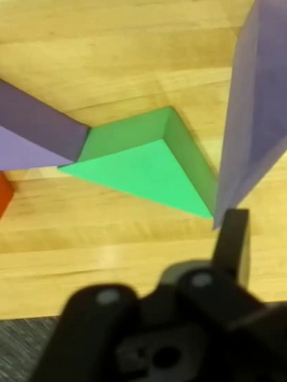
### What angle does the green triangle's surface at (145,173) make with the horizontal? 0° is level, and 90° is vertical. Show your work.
Normal (right, down, forward): x=-0.16, y=0.68, z=-0.72
Up: x=-0.17, y=0.69, z=-0.71
Result: 1 degree.

